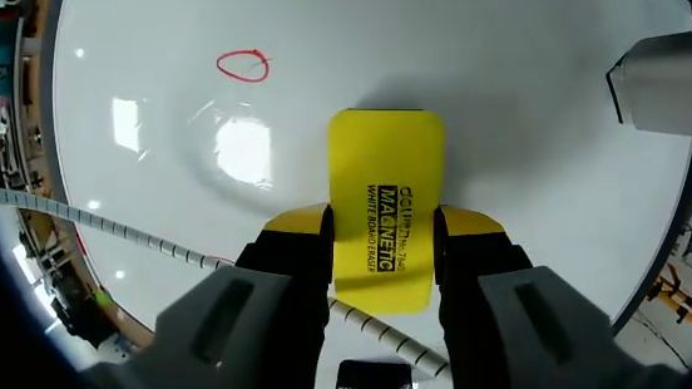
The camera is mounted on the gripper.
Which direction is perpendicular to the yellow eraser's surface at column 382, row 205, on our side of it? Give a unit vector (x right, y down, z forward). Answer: (-0.10, 0.23, -0.97)
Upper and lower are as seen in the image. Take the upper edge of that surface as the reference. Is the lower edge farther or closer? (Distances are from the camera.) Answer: farther
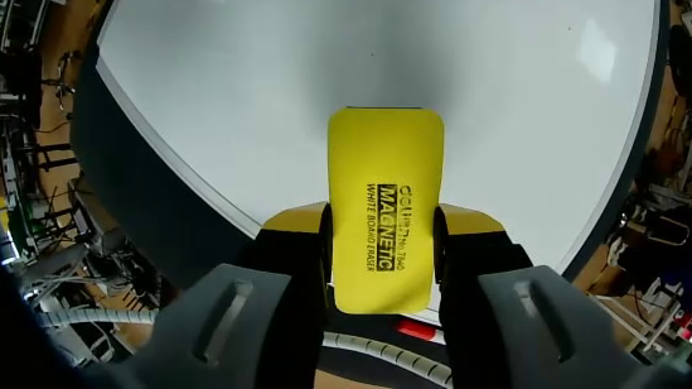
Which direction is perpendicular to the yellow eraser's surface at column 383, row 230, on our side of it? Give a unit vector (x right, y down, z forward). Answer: (-0.08, 0.36, -0.93)
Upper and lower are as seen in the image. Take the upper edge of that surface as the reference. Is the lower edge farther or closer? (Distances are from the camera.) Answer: farther
